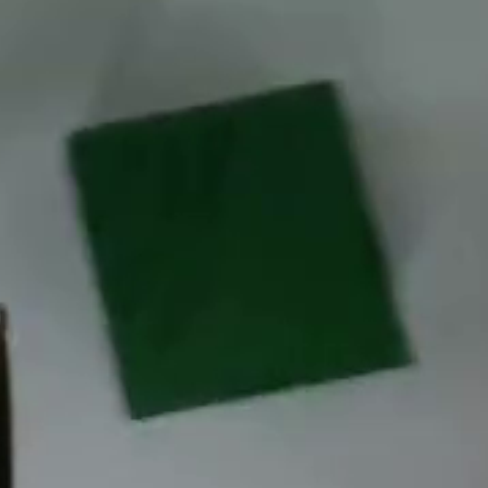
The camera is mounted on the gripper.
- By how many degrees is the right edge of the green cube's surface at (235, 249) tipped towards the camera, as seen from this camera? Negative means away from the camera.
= -4
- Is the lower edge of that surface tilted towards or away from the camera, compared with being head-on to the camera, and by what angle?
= 4 degrees towards
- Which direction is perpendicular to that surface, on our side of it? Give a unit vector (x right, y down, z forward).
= x=0.07, y=-0.07, z=-1.00
